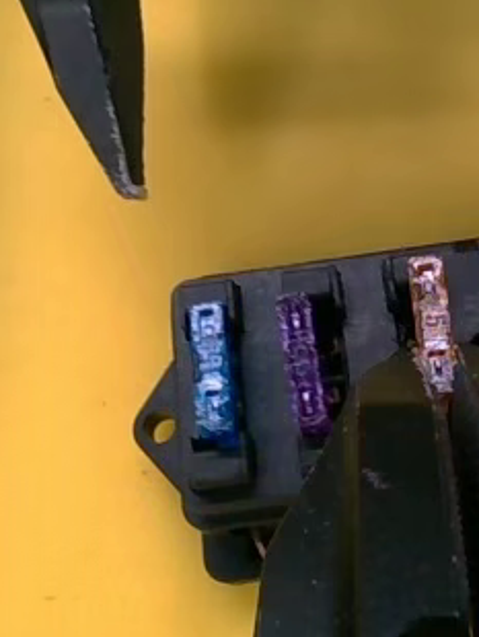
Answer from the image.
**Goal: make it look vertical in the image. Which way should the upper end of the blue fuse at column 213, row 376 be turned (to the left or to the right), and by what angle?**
turn it 5° to the right

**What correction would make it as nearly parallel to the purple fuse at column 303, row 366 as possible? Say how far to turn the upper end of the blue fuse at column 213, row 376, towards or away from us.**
turn it 13° towards us

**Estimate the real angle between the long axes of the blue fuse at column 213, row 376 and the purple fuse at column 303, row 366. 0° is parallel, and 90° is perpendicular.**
13°

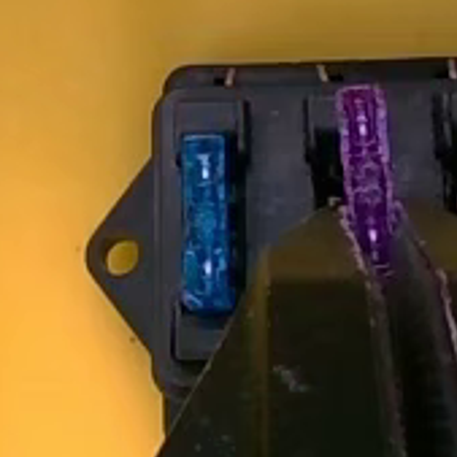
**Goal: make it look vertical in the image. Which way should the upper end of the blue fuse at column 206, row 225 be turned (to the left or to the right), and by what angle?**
turn it 1° to the right

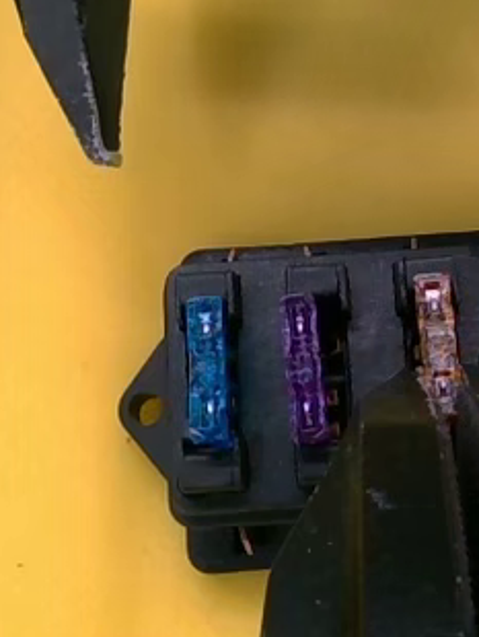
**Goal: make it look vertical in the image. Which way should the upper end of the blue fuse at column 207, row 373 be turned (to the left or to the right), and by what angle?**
turn it 2° to the right

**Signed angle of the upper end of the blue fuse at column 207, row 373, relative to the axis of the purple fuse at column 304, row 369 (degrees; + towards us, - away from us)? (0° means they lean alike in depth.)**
-3

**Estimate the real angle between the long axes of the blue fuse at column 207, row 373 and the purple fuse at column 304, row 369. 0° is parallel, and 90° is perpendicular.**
3°

